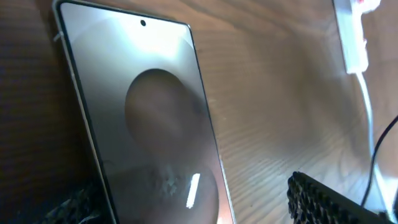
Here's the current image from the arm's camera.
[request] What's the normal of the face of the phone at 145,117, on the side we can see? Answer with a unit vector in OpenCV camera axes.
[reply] [0.66, -0.12, -0.74]
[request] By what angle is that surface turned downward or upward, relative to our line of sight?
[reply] 6 degrees up
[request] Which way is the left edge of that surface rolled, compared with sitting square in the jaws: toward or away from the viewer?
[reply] toward
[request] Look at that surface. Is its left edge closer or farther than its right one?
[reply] closer
